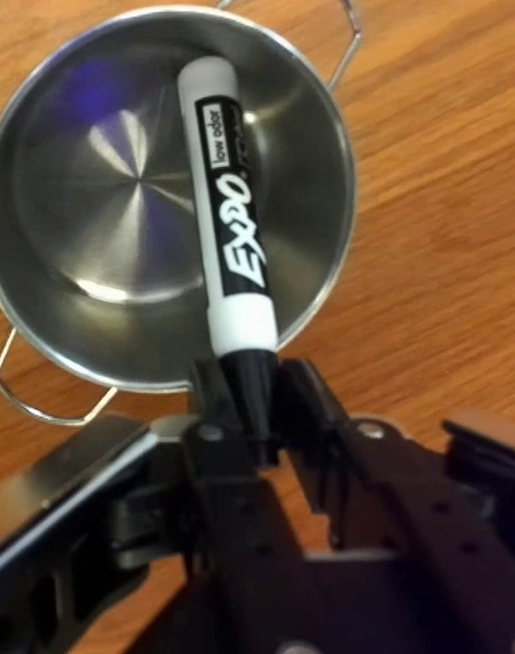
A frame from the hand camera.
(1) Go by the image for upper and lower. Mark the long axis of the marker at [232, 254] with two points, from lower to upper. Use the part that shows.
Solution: [256, 441] and [207, 56]
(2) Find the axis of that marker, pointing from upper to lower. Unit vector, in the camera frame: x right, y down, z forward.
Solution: [0.13, 0.96, -0.23]
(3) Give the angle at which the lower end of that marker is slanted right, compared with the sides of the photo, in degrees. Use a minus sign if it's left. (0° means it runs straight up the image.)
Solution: 7
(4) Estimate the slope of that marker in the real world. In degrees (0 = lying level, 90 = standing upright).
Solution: 33°
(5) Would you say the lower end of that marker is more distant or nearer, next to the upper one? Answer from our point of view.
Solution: nearer
